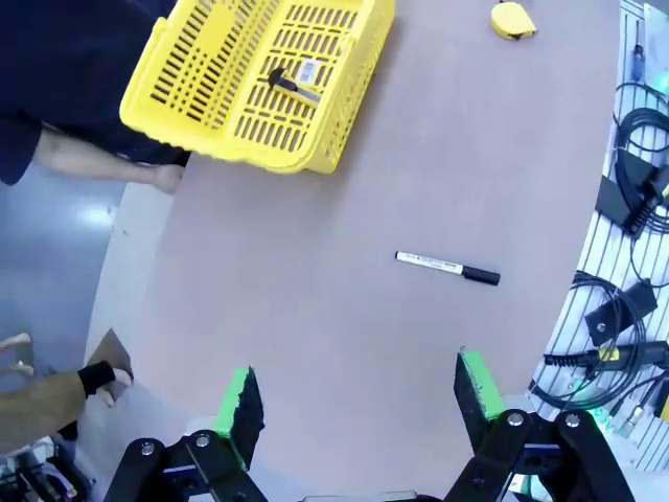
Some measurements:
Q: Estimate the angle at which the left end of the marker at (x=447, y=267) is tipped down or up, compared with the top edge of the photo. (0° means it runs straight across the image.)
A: Up by 14°
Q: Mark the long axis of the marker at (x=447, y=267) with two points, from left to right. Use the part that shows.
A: (x=395, y=254) and (x=499, y=280)
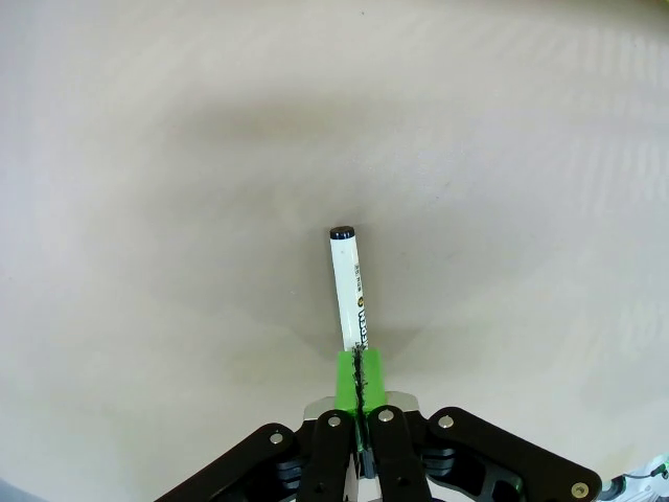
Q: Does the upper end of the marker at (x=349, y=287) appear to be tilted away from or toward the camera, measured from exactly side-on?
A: Toward the camera
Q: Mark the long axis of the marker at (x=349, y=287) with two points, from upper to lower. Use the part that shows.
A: (x=340, y=226) and (x=357, y=349)
